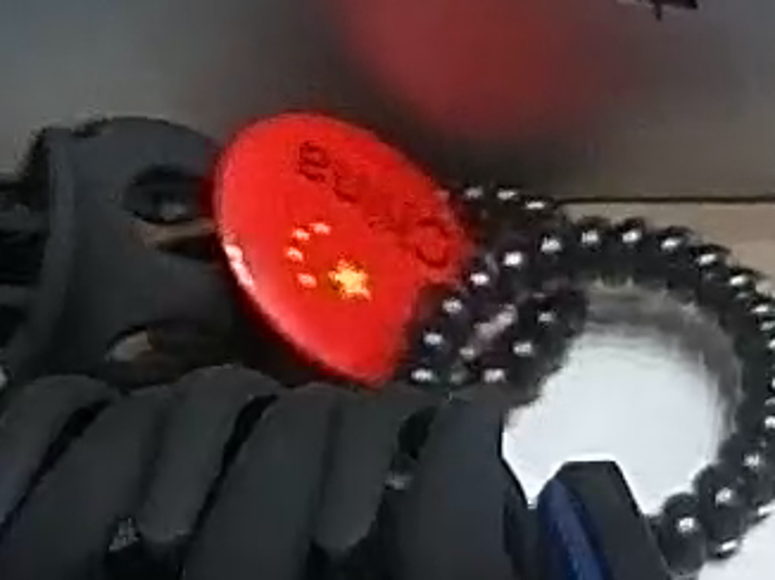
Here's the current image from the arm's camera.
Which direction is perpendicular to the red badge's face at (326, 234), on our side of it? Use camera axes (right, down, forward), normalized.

[0.65, -0.49, -0.58]

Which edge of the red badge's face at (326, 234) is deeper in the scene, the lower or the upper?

Upper.

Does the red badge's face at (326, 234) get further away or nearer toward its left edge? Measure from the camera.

Nearer.

